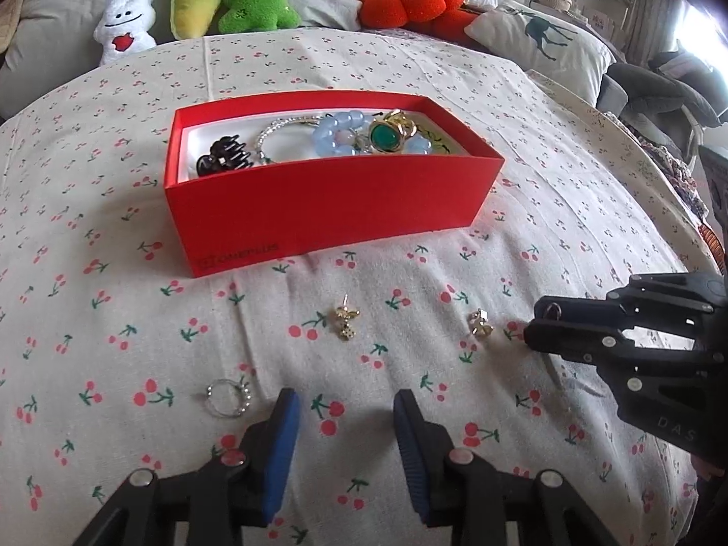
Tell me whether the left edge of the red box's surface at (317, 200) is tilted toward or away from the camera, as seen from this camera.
Toward.
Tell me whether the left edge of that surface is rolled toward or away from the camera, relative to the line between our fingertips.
Toward.
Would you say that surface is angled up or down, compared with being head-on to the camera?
Down.
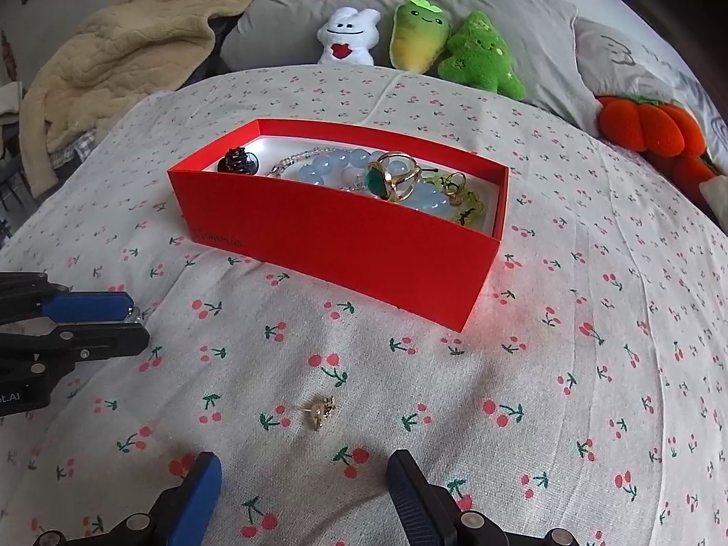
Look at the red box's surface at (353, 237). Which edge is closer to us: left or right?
Right.
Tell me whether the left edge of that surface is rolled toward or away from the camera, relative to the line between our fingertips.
Away.
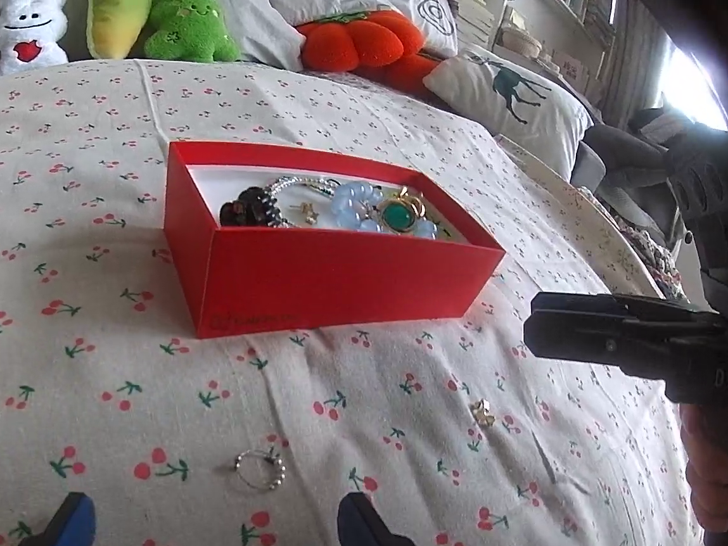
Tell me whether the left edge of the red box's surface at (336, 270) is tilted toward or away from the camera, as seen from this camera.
Toward.
